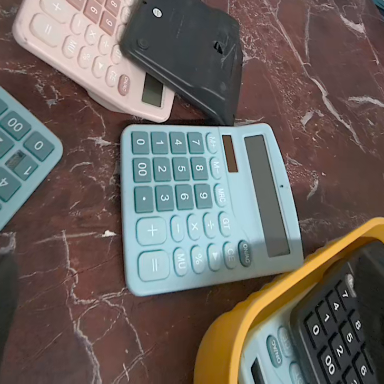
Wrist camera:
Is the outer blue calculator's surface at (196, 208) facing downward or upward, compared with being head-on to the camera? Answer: Upward.
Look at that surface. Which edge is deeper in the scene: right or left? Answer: The right edge.
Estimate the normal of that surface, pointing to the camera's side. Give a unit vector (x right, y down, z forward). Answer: (0.39, -0.24, -0.89)
